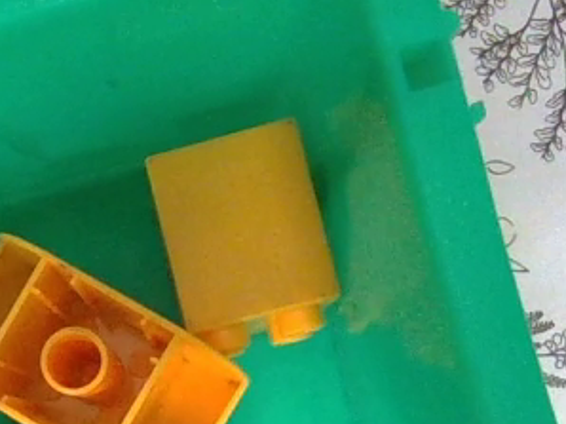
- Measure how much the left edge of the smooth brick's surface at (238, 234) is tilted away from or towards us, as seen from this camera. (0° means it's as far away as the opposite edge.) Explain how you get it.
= Normal (right, down, forward): [0.12, -0.26, -0.96]
Result: 4 degrees towards
